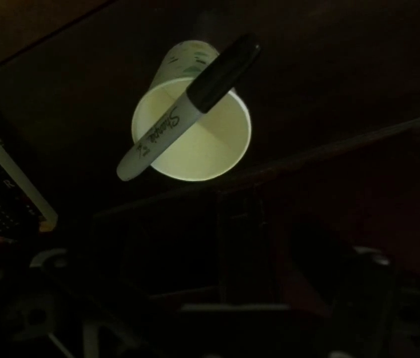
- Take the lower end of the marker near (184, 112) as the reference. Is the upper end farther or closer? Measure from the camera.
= closer
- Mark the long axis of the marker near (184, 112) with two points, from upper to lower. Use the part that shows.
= (257, 38) and (119, 177)
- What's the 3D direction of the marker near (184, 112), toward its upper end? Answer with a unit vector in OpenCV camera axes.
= (0.69, -0.58, -0.43)
